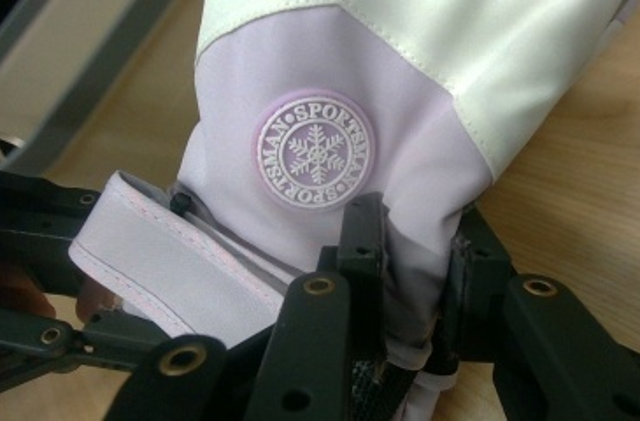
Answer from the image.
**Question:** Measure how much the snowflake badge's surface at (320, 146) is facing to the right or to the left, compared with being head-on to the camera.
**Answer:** 15° to the left

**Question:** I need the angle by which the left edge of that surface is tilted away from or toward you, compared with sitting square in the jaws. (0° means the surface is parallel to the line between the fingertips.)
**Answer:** 8° away from me

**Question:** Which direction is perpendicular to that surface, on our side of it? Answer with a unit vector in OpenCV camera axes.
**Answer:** [-0.26, 0.26, -0.93]

